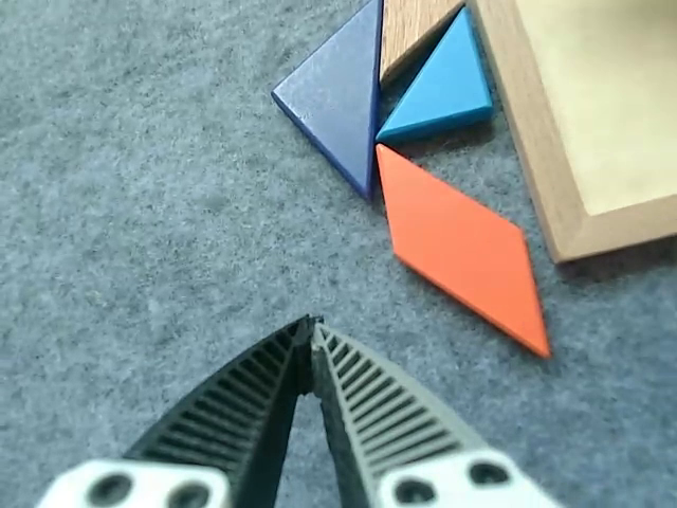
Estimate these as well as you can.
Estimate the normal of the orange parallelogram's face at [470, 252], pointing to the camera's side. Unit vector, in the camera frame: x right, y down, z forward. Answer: [-0.24, -0.13, -0.96]
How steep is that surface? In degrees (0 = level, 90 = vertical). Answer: 0 degrees
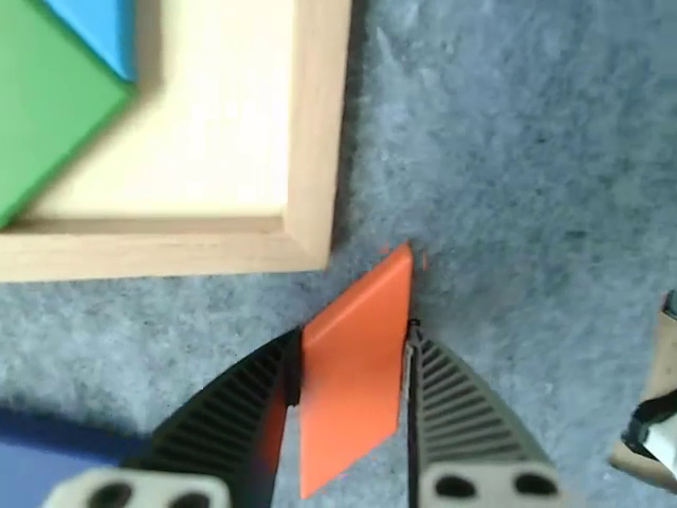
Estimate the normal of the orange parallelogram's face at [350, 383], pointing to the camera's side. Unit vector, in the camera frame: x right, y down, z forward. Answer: [0.15, 0.43, -0.89]
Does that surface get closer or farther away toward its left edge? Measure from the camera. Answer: closer
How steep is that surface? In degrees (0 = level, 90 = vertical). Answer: 4 degrees
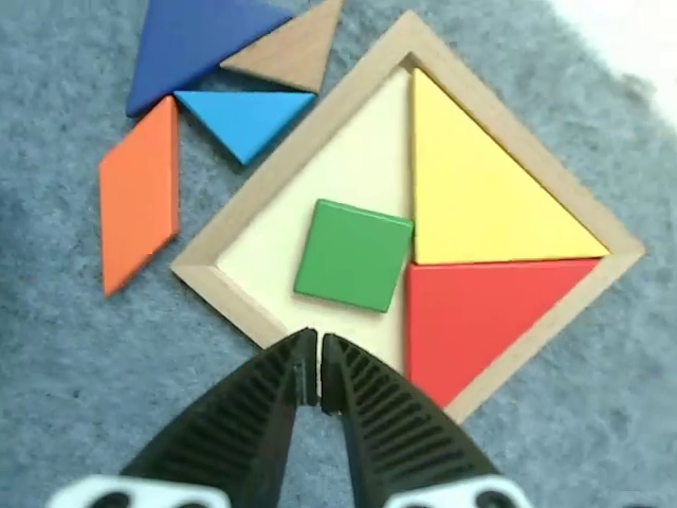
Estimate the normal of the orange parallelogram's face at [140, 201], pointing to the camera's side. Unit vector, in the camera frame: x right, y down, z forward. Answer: [-0.02, 0.15, -0.99]
